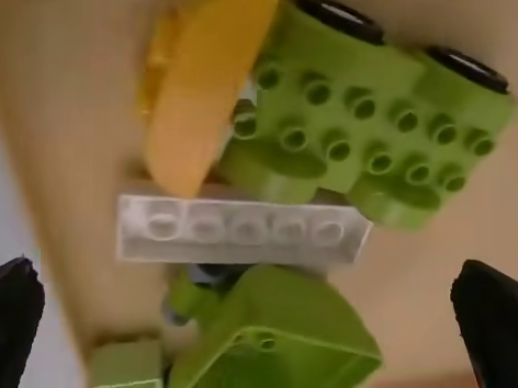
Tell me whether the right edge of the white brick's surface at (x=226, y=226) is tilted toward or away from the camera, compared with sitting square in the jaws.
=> away
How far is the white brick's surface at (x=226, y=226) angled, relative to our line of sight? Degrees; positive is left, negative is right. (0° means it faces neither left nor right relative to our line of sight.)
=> -10
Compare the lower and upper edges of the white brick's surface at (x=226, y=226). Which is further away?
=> lower
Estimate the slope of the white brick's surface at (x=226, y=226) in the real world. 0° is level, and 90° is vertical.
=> 8 deg
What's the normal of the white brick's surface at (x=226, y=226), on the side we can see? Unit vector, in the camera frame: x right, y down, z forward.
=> x=0.21, y=0.51, z=-0.83
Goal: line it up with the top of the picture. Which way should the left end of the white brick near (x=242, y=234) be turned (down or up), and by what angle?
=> turn it 3 deg down
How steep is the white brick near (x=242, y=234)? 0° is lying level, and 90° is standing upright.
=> 1 deg
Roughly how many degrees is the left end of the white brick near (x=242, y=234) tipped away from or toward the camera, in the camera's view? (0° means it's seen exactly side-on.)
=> 17 deg toward
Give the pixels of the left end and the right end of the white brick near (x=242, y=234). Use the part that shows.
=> (x=114, y=227) and (x=371, y=241)
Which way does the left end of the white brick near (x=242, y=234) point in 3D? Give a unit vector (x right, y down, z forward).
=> x=-0.95, y=-0.07, z=-0.29
